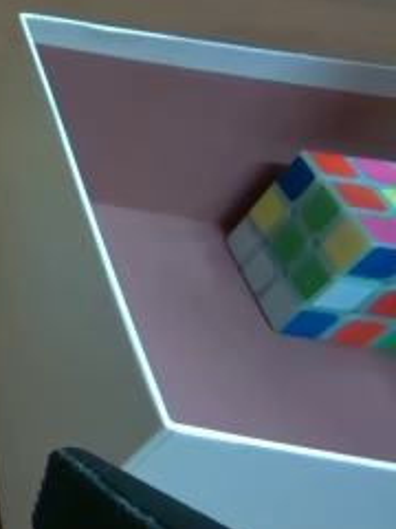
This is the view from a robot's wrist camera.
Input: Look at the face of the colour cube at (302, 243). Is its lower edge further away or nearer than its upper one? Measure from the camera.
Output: nearer
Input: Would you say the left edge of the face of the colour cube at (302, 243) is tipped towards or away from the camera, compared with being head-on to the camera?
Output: away
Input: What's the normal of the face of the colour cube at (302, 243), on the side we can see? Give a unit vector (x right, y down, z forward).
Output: [-0.82, -0.15, -0.56]
